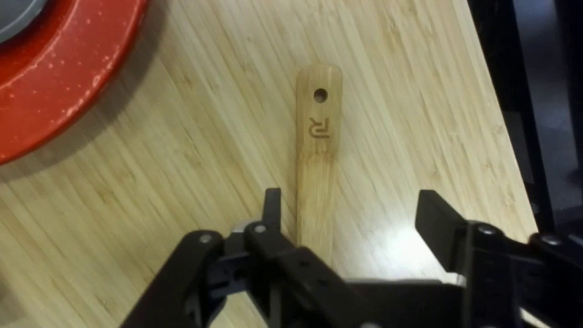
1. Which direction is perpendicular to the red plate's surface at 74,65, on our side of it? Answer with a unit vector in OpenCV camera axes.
(-0.04, 0.11, -0.99)
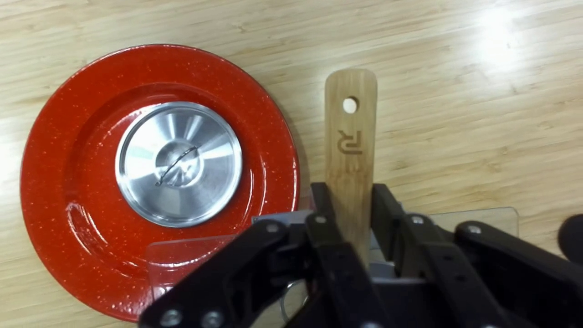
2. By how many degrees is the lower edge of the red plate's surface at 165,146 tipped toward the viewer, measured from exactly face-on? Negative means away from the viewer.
5
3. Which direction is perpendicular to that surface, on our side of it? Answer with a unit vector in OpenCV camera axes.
(-0.02, -0.03, -1.00)
